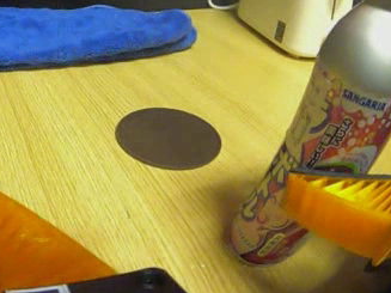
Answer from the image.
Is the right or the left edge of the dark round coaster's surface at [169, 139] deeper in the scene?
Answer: right
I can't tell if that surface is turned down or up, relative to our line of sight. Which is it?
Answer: up
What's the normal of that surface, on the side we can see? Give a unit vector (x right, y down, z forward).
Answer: x=0.26, y=-0.76, z=-0.60
